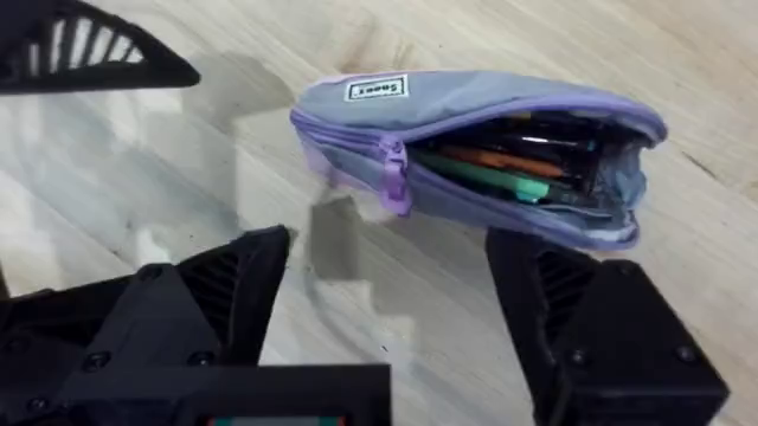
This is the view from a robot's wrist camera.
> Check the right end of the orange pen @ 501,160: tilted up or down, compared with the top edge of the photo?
Down.
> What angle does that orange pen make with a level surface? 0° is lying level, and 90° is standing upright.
7 degrees.
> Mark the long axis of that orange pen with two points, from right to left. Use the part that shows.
567,172 and 440,149
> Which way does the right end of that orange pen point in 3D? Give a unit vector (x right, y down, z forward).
x=0.98, y=0.17, z=0.03
